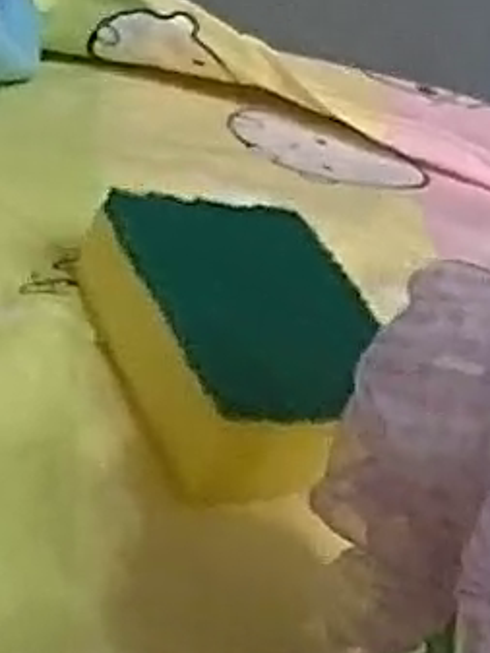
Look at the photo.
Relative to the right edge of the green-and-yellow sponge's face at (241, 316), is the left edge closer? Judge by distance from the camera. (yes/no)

Yes.

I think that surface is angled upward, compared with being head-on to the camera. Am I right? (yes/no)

Yes.

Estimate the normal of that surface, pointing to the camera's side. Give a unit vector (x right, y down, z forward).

[0.34, -0.77, -0.55]

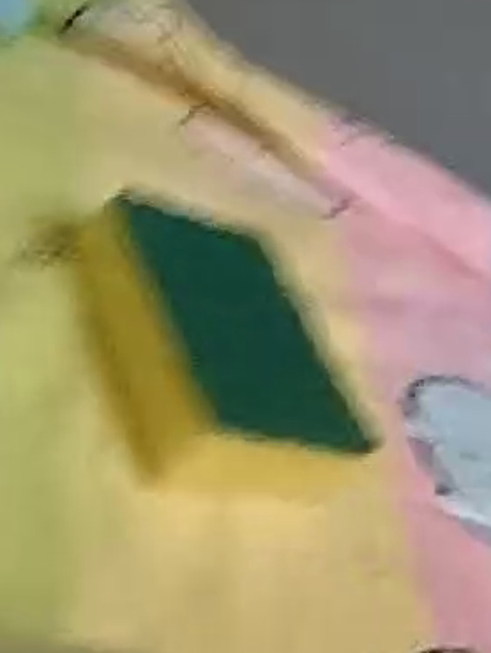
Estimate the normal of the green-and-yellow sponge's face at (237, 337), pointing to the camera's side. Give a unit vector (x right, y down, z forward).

[0.58, -0.63, -0.51]

